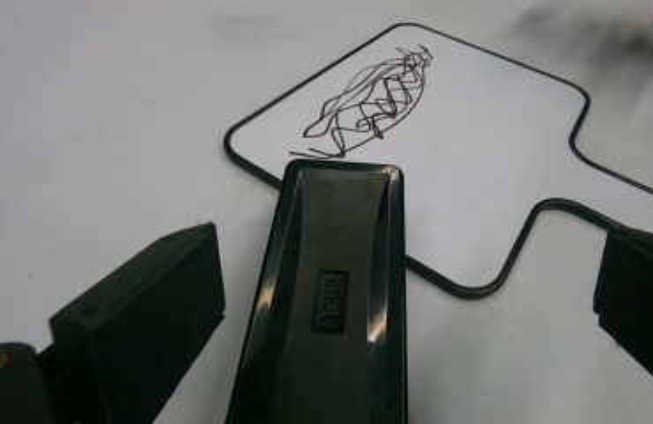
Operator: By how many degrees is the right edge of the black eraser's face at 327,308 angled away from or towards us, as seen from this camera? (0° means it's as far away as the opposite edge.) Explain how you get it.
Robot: Normal (right, down, forward): x=-0.01, y=-0.63, z=-0.78
Result: 1° towards us
